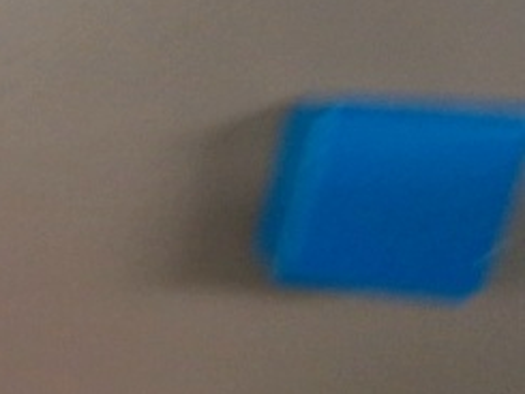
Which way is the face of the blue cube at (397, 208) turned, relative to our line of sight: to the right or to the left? right
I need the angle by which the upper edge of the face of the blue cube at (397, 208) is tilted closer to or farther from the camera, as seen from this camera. 8 degrees closer
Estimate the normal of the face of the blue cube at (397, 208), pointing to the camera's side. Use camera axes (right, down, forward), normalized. x=0.15, y=0.11, z=-0.98
